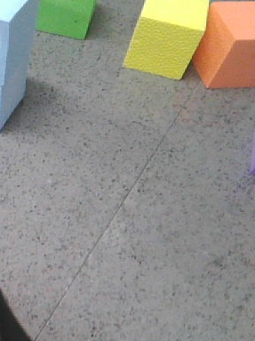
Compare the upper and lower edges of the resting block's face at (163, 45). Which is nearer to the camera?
The upper edge.

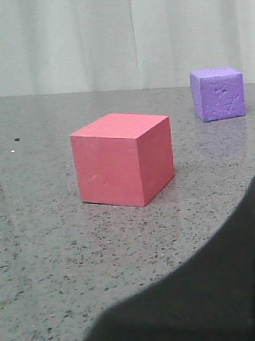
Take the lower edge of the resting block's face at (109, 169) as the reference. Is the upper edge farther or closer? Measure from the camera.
Closer.

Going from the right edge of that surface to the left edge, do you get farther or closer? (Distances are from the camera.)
Farther.

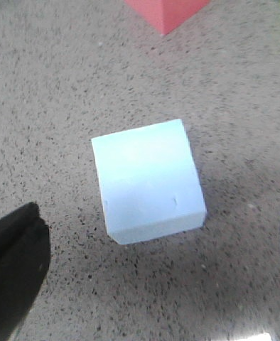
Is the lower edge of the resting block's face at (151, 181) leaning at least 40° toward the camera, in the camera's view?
No.

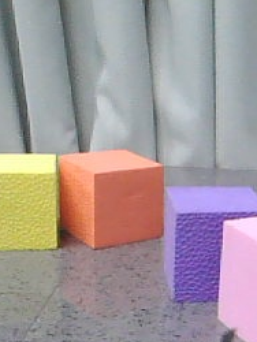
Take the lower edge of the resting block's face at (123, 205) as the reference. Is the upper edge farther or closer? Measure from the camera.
Closer.

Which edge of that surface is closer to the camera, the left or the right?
The left edge.

